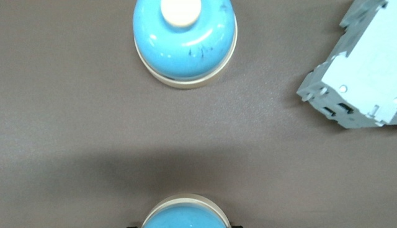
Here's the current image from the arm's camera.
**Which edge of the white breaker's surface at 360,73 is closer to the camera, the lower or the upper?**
the lower edge

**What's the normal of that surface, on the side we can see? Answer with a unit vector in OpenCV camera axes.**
x=-0.02, y=-0.10, z=-0.99

